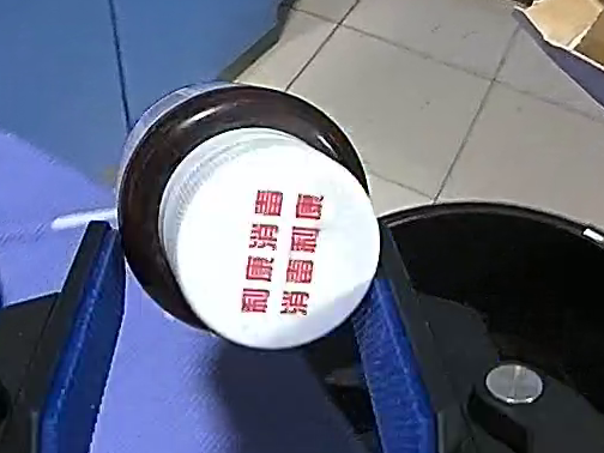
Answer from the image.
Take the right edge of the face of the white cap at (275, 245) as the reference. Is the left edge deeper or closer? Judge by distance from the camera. closer
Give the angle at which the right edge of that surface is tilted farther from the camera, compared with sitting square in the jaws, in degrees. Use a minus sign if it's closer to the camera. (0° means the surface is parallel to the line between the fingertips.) 7
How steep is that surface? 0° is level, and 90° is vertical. 46°
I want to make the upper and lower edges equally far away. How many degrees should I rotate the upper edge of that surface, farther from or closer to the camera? turn it 10° farther from the camera
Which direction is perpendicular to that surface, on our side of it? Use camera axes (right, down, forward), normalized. [0.23, 0.15, -0.96]
